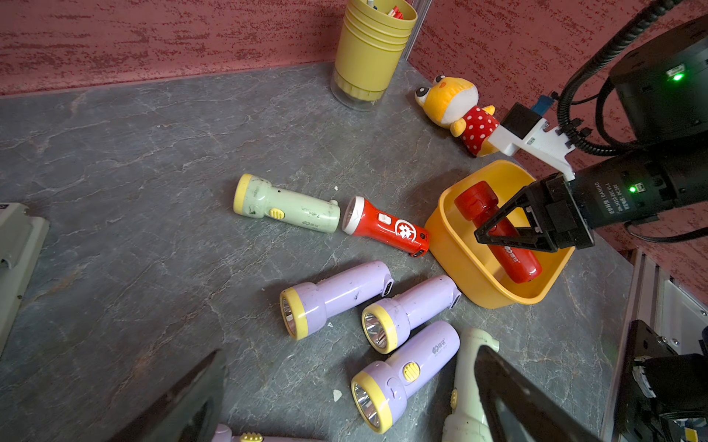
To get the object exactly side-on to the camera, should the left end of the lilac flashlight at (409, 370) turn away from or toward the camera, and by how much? turn it away from the camera by 33 degrees
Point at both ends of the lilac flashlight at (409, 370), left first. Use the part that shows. (361, 414) and (453, 328)
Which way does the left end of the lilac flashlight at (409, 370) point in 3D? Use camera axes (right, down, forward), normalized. x=-0.78, y=0.25, z=-0.58
